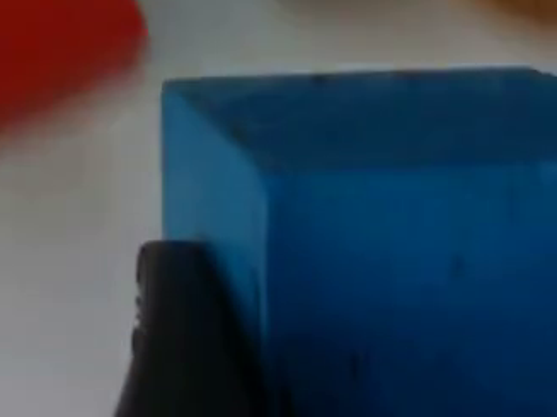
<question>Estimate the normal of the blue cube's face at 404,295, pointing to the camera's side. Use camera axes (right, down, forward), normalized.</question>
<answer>(0.23, 0.23, -0.94)</answer>
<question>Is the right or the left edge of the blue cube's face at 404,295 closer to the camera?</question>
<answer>left</answer>
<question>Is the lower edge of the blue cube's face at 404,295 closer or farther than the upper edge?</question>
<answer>farther</answer>
